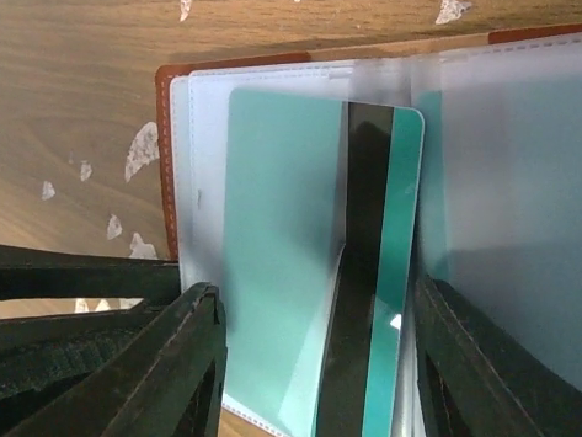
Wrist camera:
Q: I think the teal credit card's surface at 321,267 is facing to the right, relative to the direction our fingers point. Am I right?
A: No.
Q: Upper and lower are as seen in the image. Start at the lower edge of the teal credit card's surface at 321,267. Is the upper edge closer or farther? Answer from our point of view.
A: Closer.
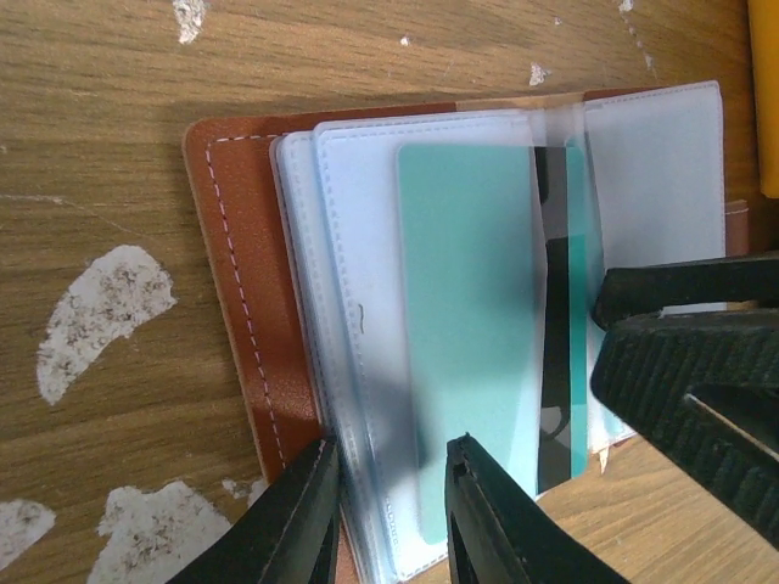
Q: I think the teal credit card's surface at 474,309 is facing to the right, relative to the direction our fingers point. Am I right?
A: Yes.
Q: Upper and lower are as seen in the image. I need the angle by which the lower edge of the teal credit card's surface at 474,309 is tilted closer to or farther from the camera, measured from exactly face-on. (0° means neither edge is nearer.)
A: 8° farther.
